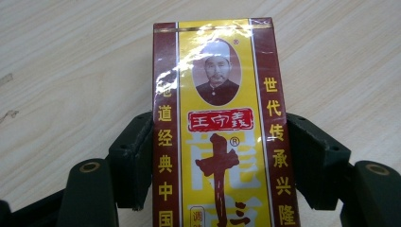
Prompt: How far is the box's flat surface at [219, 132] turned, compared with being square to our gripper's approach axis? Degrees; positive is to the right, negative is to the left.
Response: 0

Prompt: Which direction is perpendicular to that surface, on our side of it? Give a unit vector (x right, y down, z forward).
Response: (0.00, -0.18, -0.98)

